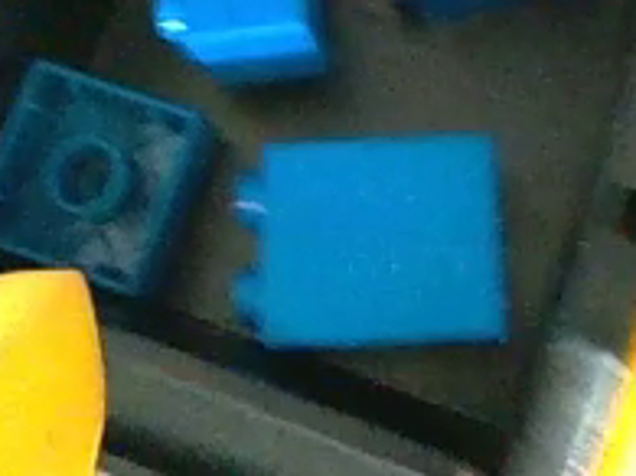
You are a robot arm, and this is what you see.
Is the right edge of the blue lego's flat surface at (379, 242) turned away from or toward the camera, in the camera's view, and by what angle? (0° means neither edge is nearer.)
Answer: Toward the camera by 6°
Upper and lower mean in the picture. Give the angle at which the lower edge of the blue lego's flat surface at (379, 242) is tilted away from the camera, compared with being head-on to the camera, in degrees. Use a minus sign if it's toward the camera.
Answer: -6
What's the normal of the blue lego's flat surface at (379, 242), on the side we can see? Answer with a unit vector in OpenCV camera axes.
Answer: x=-0.14, y=-0.11, z=-0.98
